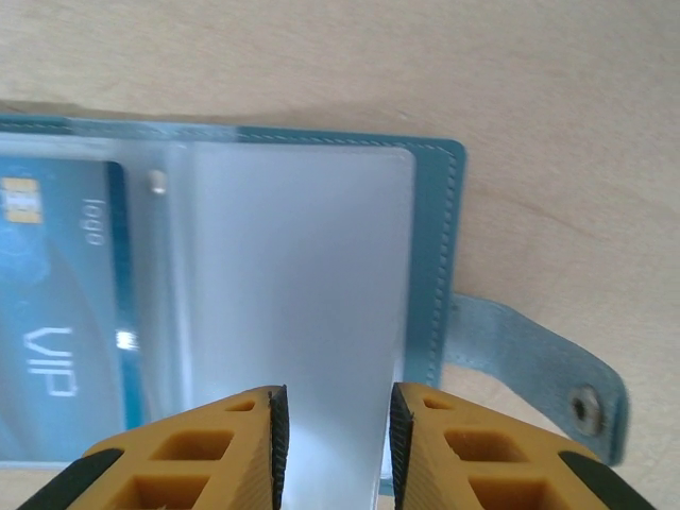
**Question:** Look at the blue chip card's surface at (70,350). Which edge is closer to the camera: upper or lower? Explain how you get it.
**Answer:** Normal (right, down, forward): x=0.01, y=0.25, z=-0.97
Result: upper

